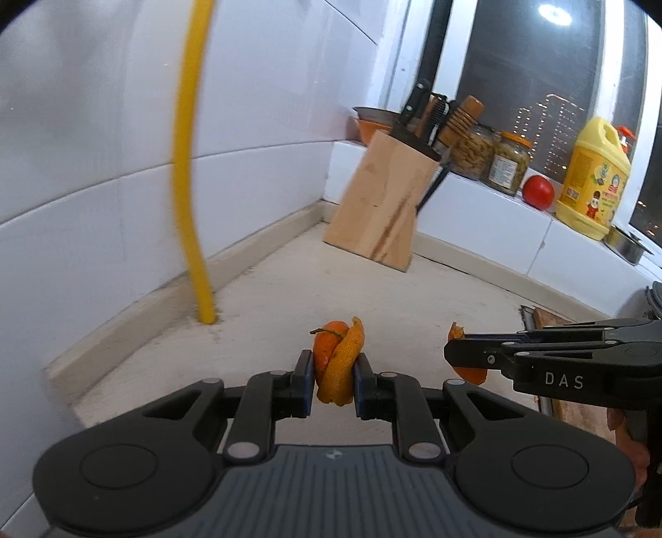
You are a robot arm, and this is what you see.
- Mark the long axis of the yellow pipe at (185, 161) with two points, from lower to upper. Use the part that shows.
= (201, 326) and (199, 0)
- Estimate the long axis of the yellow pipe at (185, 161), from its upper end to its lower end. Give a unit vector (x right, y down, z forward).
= (-0.11, 0.88, 0.47)
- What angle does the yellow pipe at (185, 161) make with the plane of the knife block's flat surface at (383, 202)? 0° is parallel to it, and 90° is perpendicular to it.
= 0°.
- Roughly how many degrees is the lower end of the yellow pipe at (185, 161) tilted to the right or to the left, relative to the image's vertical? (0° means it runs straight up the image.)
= 0°.
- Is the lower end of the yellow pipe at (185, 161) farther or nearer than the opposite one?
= Farther.
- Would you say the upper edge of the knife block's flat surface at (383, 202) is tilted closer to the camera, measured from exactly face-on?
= Yes.
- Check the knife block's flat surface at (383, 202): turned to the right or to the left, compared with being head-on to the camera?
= To the left.
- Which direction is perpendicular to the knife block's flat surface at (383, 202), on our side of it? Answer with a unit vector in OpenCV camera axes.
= (-0.36, 0.40, -0.85)
